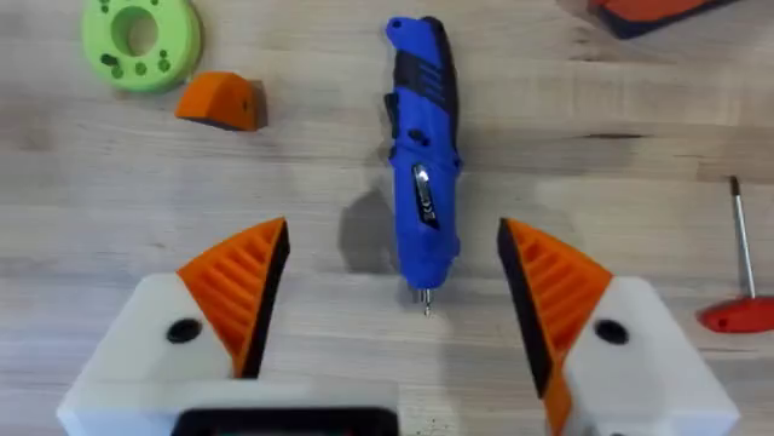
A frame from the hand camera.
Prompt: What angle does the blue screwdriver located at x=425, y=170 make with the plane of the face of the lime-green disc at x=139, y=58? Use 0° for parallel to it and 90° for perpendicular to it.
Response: 2°.

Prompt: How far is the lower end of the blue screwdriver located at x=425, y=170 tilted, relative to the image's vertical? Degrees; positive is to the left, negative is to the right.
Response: 0

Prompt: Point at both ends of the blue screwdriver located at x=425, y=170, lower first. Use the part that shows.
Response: x=426, y=315 and x=424, y=16

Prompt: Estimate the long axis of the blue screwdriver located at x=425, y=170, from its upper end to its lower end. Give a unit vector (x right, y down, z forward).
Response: x=0.01, y=1.00, z=0.06

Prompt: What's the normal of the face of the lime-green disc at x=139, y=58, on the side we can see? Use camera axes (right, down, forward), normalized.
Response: x=-0.06, y=0.10, z=-0.99

